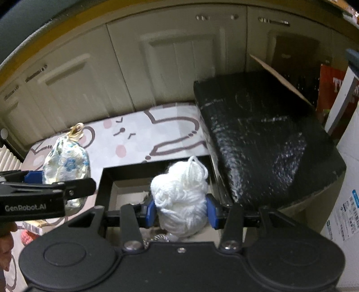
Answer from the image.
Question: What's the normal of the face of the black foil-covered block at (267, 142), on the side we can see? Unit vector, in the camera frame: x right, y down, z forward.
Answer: [-0.21, -0.61, -0.76]

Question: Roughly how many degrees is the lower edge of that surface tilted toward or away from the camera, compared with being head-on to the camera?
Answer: 40 deg toward

